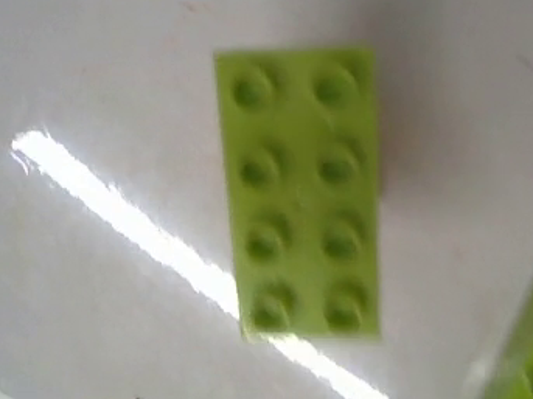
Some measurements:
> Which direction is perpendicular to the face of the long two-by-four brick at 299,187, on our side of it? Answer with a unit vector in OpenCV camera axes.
(-0.12, 0.23, -0.97)
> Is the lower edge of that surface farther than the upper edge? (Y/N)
Y
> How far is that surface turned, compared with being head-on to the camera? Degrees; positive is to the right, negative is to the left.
-4
